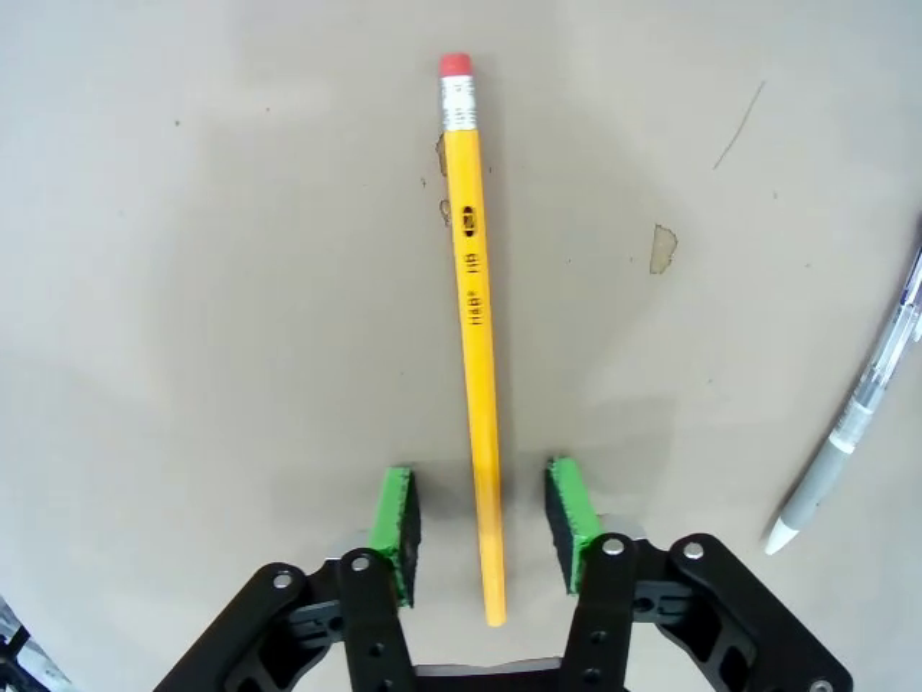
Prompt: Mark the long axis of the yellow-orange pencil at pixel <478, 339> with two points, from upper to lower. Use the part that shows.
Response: <456, 53> and <495, 625>

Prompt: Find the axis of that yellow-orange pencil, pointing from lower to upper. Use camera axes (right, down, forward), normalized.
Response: [-0.08, -0.91, -0.41]

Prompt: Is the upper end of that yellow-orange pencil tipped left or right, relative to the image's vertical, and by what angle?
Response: 4 degrees left

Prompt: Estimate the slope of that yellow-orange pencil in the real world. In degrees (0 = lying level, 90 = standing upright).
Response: 0 degrees

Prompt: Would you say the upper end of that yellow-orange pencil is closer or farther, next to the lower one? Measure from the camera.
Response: Closer

